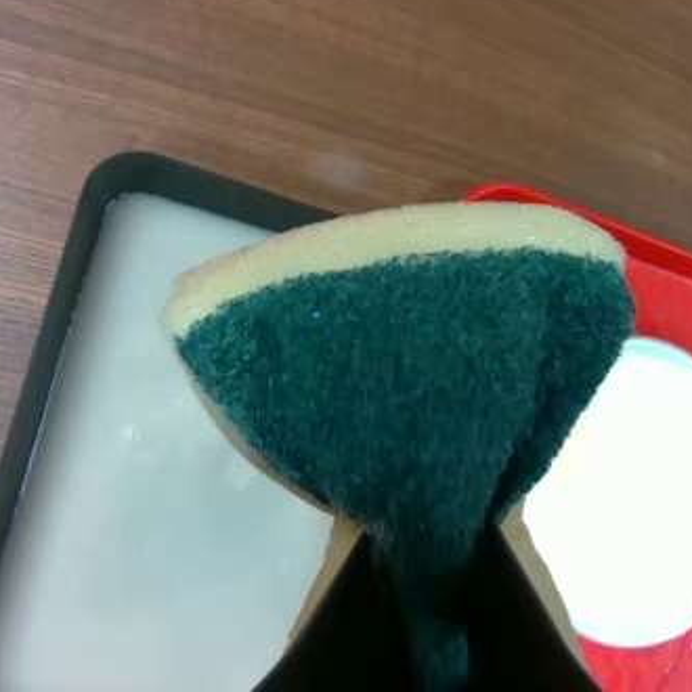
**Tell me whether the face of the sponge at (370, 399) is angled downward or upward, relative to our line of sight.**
down

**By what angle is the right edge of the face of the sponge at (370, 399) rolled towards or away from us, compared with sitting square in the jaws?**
2 deg away

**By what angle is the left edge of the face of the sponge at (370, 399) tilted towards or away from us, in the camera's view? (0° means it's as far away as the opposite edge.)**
3 deg away

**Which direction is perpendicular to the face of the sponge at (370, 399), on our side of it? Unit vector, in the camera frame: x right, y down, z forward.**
[-0.09, 0.21, -0.97]

